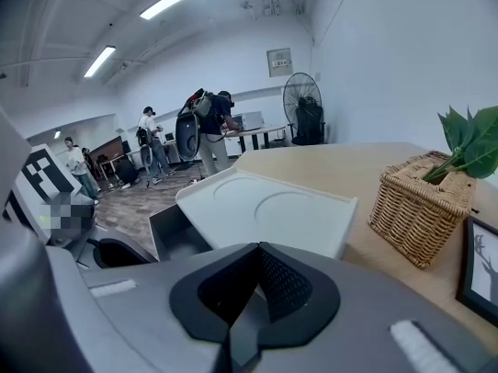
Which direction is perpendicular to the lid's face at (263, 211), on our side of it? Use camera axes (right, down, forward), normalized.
x=-0.20, y=-0.86, z=-0.47

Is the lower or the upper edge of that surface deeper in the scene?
upper

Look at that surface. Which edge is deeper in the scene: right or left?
left

